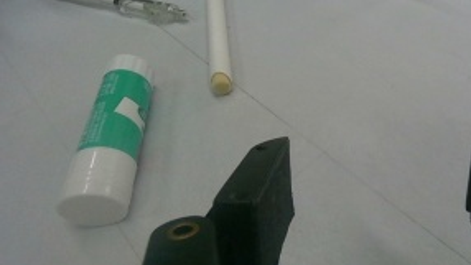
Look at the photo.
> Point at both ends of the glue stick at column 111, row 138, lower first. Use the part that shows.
column 86, row 225 and column 135, row 56
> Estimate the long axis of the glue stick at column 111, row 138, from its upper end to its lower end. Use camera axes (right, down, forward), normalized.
[-0.01, 0.75, -0.67]
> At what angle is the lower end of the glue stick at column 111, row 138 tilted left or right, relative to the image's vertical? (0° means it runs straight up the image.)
left by 16 deg
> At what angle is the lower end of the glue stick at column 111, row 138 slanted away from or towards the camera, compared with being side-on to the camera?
towards the camera by 41 deg
